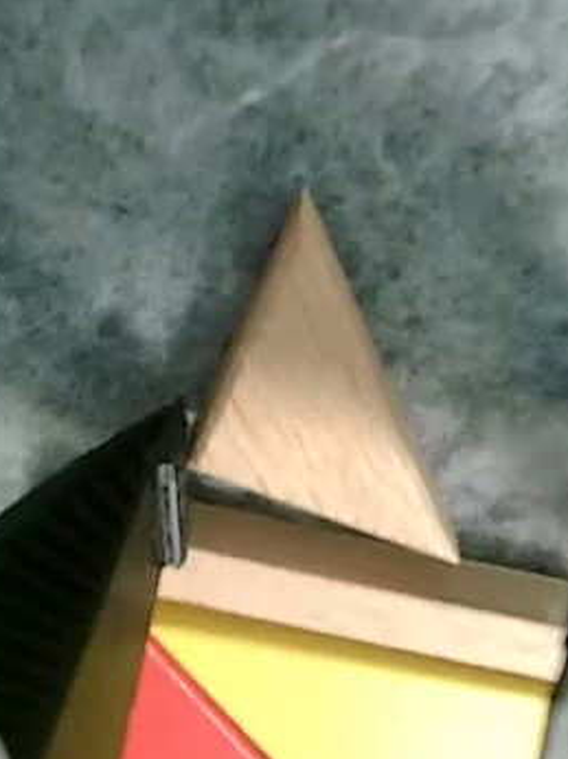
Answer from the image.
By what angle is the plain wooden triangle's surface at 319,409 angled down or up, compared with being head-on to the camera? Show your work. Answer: Normal (right, down, forward): (0.05, 0.49, -0.87)
Result: Down by 31 degrees
